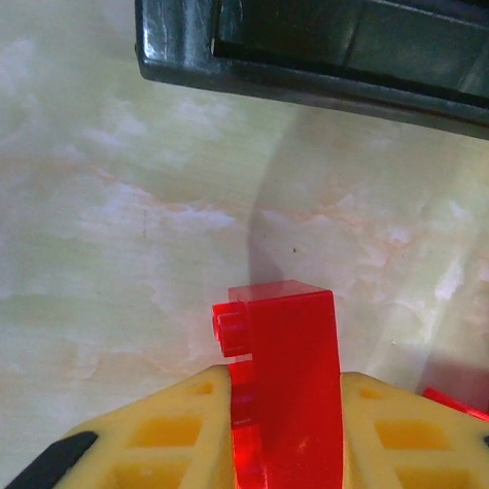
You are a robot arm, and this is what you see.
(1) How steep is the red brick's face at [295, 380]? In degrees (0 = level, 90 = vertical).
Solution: 5 degrees.
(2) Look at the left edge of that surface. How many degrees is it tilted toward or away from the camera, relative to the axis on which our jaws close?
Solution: Toward the camera by 17 degrees.
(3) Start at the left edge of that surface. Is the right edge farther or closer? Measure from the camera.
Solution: Farther.
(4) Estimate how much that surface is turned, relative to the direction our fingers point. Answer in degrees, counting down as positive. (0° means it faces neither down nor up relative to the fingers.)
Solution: -36
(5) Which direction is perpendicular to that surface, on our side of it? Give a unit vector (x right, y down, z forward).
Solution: x=0.19, y=-0.10, z=-0.98
